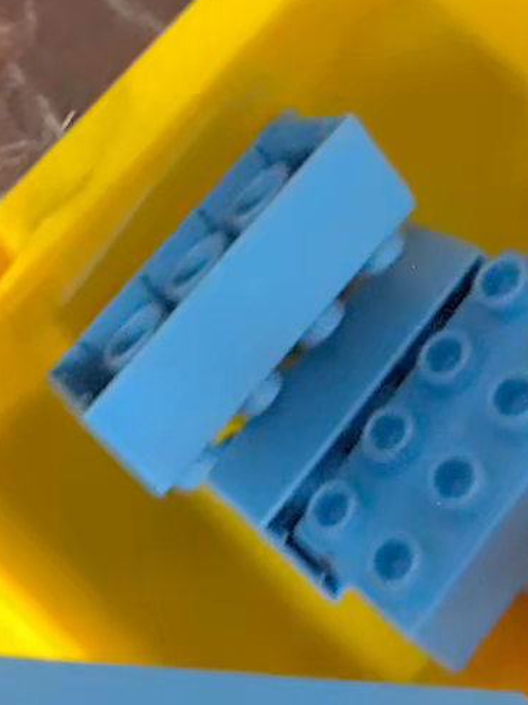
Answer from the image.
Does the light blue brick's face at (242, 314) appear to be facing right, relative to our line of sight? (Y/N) Y
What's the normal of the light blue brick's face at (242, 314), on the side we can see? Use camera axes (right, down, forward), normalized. [0.34, 0.10, -0.94]
